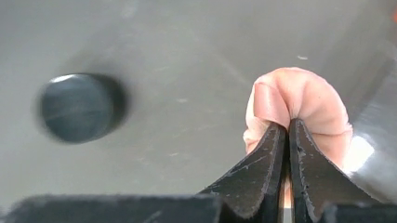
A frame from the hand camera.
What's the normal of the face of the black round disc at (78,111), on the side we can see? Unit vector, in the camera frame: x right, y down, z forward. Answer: x=-0.14, y=0.09, z=-0.99
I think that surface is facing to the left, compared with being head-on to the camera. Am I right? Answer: yes
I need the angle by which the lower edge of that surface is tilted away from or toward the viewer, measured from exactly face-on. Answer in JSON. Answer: {"direction": "away", "degrees": 5}
